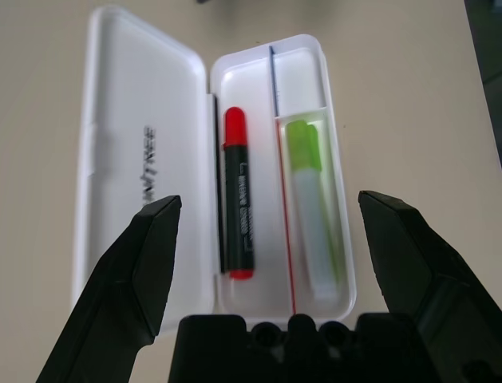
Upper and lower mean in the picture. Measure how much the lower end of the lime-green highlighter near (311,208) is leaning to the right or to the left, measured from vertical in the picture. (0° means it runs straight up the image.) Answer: Right by 8 degrees.
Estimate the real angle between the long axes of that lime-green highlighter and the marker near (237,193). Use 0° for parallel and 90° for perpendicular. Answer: 10 degrees.
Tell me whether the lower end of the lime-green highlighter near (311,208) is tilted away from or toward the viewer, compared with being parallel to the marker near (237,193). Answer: Away.
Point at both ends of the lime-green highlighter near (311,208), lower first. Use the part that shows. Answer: (324,300) and (298,120)
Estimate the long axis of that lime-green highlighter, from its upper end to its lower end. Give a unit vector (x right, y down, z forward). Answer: (0.12, 0.99, -0.10)
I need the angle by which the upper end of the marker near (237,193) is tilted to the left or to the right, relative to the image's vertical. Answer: Left by 2 degrees.
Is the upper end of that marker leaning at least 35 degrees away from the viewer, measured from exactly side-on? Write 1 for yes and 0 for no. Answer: 0
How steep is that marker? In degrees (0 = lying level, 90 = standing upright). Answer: 1 degree.
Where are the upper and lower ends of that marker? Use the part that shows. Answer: (234,107) and (241,279)
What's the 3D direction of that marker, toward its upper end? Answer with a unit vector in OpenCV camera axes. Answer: (-0.05, -0.96, 0.27)
